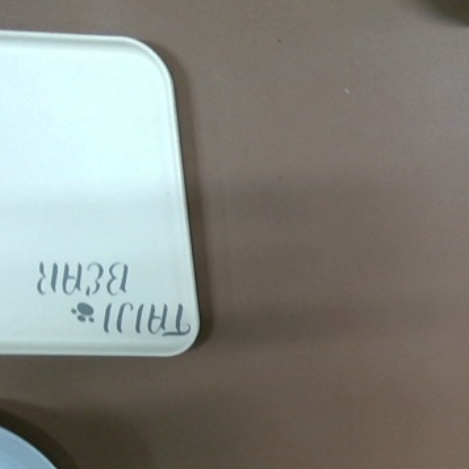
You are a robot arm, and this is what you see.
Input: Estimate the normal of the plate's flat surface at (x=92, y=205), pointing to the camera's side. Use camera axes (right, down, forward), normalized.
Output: x=-0.32, y=0.17, z=-0.93
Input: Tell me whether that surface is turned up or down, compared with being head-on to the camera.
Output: Down
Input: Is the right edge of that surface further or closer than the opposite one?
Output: Closer
